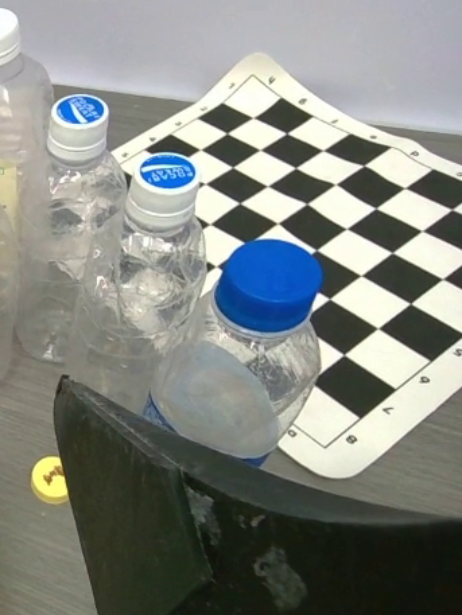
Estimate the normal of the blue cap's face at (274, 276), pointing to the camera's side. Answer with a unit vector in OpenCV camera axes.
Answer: x=0.21, y=-0.54, z=-0.81
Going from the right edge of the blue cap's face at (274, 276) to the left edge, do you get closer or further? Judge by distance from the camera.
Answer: Closer.
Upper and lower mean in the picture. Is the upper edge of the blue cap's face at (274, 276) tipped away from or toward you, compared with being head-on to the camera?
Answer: Away from me.
